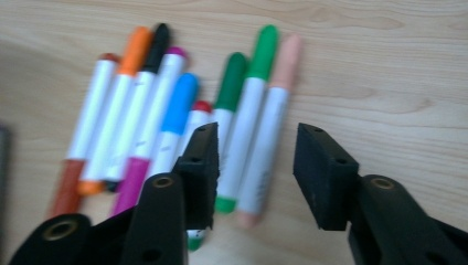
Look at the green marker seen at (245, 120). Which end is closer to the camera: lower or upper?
The lower end
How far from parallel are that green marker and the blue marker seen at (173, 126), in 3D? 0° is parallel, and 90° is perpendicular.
2°
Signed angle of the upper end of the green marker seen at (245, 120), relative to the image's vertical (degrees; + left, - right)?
-16
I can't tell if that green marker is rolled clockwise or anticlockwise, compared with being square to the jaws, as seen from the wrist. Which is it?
Clockwise
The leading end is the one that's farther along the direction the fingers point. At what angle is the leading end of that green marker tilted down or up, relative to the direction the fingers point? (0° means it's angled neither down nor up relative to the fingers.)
59° up
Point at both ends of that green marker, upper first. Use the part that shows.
(272, 25) and (220, 212)
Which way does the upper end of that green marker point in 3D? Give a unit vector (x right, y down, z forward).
[0.27, -0.94, 0.23]
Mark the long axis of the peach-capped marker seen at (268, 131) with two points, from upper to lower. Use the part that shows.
(294, 34) and (243, 226)
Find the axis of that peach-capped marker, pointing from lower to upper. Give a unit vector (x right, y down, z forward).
[0.28, -0.93, 0.23]
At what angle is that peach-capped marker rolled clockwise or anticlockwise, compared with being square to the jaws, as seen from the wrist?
19° clockwise
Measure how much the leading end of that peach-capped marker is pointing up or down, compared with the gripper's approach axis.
58° up
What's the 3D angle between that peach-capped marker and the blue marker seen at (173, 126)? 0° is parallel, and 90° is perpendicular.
3°
